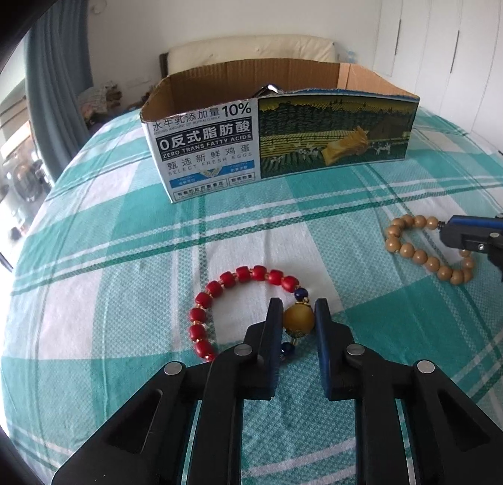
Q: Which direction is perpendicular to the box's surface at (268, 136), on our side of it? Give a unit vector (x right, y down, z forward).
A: x=0.26, y=0.74, z=-0.63
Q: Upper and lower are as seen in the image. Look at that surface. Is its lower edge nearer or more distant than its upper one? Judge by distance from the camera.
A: more distant
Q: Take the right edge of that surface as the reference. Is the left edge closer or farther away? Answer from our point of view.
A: closer
